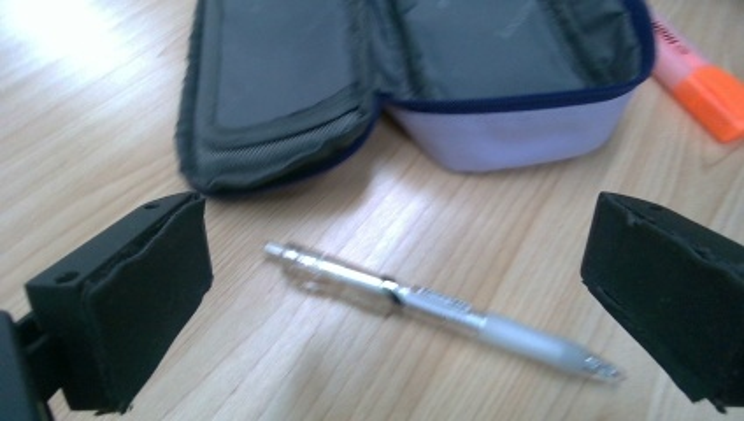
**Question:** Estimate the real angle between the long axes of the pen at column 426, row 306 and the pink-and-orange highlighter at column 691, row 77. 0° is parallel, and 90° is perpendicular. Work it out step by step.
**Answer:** Ends: right column 622, row 374; left column 264, row 249
Axis, left to right (right, down, forward): [0.94, 0.30, -0.14]
Other ends: upper column 649, row 17; lower column 735, row 140
Other axis, lower to upper: [-0.19, -0.90, 0.40]
Result: 60°

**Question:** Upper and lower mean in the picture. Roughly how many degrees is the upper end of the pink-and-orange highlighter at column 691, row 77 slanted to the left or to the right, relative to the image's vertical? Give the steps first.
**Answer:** Ends: upper column 649, row 17; lower column 735, row 140
Result: Left by 35°

